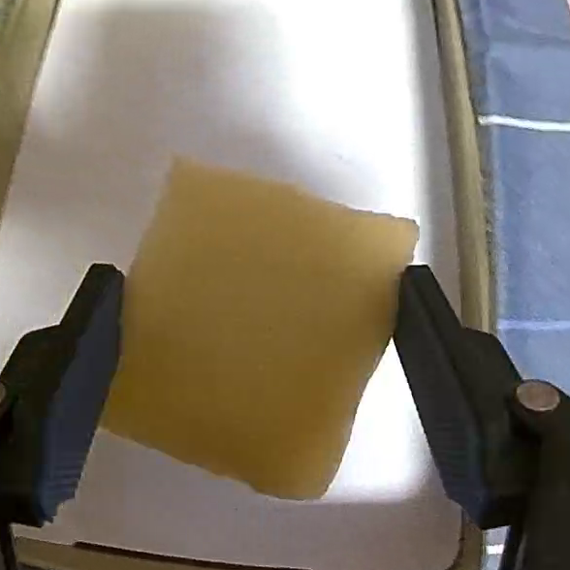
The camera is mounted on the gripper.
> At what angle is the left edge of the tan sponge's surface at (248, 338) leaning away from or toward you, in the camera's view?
Away from me by 7°
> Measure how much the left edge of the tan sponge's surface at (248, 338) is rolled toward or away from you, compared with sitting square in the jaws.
Away from me by 7°
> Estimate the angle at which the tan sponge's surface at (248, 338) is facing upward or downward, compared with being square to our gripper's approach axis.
Upward by 37°
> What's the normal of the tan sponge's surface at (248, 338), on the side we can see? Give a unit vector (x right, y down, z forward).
x=-0.07, y=-0.11, z=-0.99
